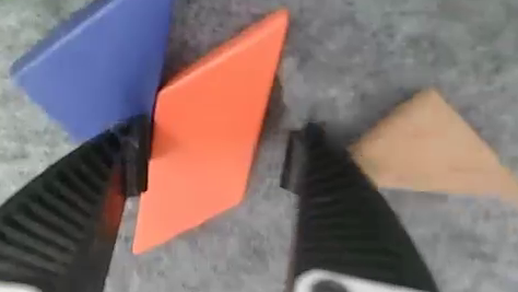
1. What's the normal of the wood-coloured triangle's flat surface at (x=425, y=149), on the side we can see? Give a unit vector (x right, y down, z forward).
x=0.13, y=0.58, z=-0.80
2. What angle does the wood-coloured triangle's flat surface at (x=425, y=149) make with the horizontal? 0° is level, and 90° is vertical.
2 degrees
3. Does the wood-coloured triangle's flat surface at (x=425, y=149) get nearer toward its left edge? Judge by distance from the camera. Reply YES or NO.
YES
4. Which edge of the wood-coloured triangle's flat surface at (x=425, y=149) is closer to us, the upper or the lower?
The upper edge
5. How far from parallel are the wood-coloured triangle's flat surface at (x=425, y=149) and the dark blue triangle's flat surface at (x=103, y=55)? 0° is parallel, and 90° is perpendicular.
6 degrees
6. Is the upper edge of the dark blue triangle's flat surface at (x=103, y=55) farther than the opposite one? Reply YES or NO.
NO
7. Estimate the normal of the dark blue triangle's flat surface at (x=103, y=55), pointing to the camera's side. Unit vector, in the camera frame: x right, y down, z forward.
x=0.16, y=0.66, z=-0.73
